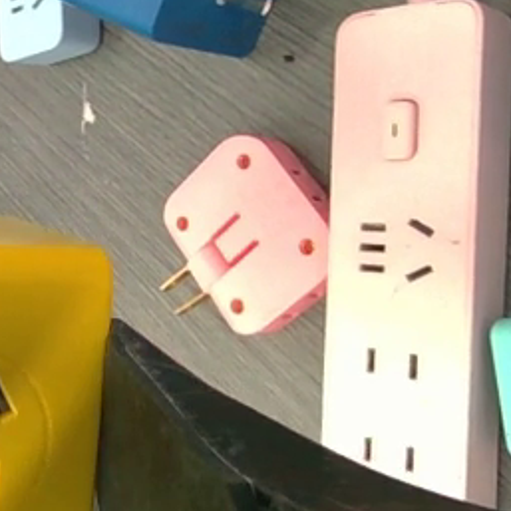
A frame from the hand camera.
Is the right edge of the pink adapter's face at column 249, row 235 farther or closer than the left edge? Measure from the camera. closer
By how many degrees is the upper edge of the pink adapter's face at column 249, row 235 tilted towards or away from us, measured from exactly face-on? towards us by 1 deg
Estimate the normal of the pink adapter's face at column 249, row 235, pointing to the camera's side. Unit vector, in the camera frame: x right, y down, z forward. [-0.55, 0.03, -0.83]
